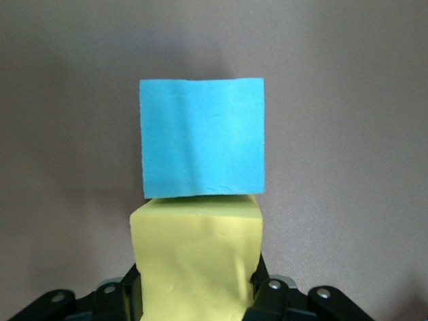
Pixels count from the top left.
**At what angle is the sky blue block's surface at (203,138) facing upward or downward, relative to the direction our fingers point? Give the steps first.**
Normal (right, down, forward): x=0.02, y=0.06, z=-1.00
Fingers: x=0.01, y=-0.10, z=0.99
Result: 2° up

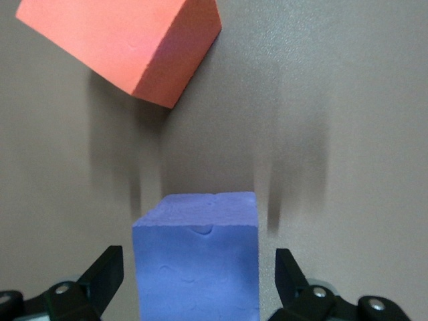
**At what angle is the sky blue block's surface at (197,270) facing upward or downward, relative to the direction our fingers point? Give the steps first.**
Normal (right, down, forward): x=-0.13, y=0.10, z=-0.99
Fingers: x=0.01, y=-0.08, z=1.00
Result: 1° down

